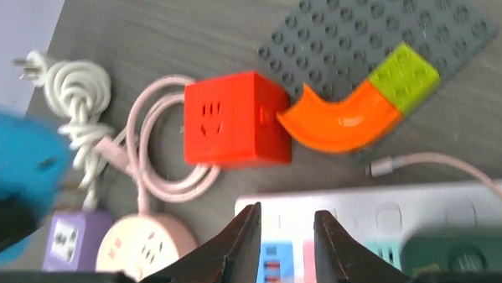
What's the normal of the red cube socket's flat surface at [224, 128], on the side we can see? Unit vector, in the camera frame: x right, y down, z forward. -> [-0.51, -0.15, -0.85]
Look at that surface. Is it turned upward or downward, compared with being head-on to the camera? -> Up
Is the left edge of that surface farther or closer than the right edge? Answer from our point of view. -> Farther
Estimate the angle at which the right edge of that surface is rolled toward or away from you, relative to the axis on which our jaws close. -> 24 degrees toward
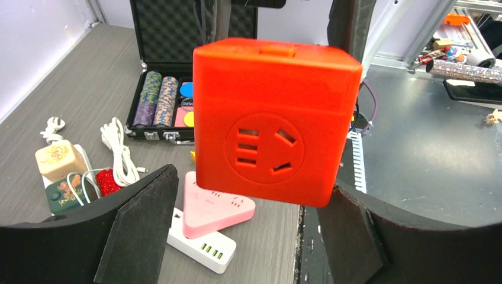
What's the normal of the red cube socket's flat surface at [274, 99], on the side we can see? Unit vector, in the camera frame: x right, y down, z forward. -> [-0.17, 0.44, -0.88]
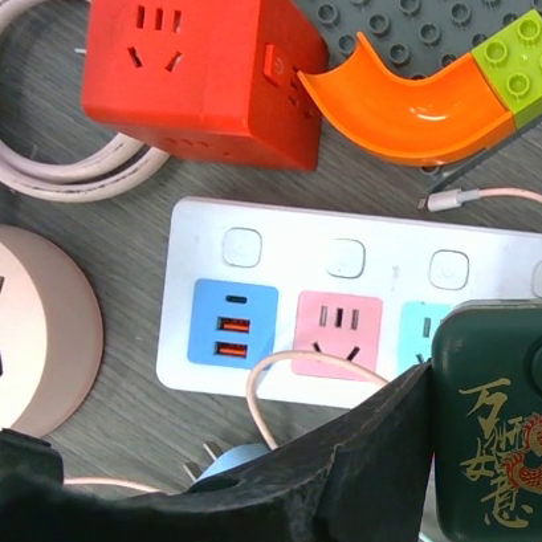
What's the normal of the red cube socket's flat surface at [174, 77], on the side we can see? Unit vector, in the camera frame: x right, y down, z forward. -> [-0.46, -0.08, -0.89]
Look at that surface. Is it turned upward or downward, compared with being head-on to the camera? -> Up
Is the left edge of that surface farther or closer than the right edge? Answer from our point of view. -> Farther
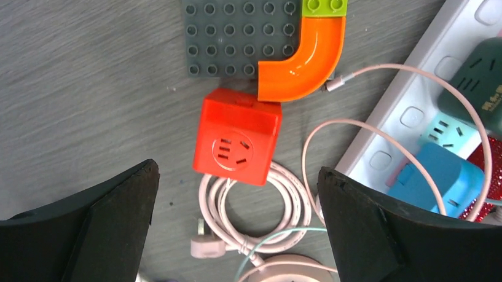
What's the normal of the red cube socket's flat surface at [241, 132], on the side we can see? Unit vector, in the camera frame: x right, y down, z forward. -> [-0.07, 0.32, -0.95]
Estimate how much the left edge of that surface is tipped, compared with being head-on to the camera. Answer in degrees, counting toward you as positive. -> -6
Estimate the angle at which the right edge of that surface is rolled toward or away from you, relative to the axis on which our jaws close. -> 6 degrees toward
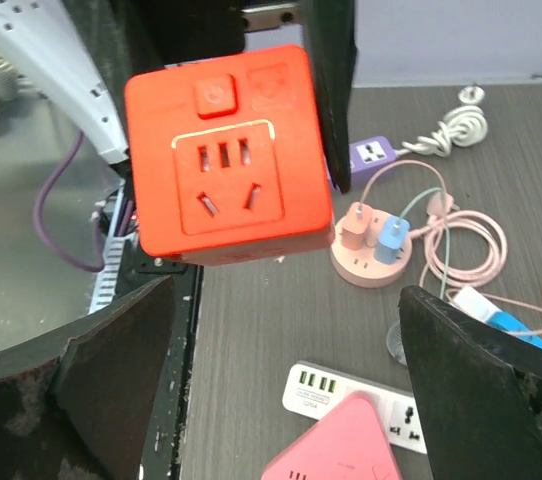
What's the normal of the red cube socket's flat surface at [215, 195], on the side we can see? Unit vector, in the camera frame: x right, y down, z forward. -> [-0.15, -0.12, -0.98]
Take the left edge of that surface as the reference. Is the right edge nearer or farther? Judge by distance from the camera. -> Nearer
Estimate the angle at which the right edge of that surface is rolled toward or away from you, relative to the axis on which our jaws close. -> 6 degrees toward
